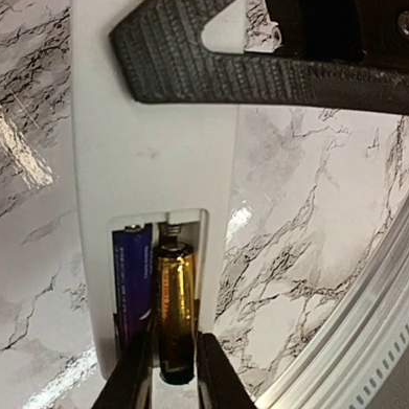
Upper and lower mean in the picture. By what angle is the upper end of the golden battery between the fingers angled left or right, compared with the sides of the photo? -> 1 degree left
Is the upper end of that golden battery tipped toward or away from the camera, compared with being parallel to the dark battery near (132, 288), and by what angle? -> 7 degrees away
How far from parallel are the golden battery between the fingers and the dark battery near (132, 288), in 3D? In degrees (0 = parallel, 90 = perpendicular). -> 9 degrees
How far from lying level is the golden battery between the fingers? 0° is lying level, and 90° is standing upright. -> 16 degrees
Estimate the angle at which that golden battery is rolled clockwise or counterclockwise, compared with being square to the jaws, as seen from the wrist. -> 0 degrees
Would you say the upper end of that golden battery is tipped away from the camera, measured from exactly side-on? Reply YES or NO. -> NO
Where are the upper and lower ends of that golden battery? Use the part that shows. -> (174, 242) and (178, 384)
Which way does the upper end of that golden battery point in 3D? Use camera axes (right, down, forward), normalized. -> [0.00, -0.95, -0.30]
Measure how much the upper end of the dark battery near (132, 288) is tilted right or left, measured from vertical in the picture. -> 1 degree right
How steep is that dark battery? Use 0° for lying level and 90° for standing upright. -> 25 degrees
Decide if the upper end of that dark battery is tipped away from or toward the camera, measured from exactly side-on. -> toward
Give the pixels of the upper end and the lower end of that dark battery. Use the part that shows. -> (134, 224) and (132, 351)
